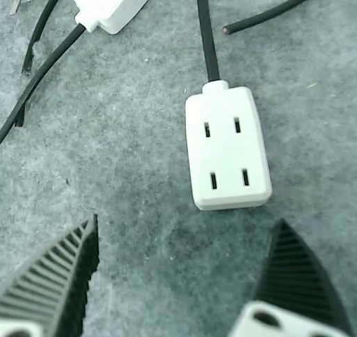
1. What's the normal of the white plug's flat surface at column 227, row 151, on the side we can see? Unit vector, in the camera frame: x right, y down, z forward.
x=-0.10, y=-0.24, z=-0.97
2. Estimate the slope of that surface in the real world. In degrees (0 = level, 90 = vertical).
1 degree.
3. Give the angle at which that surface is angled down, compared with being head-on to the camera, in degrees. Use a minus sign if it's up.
-17
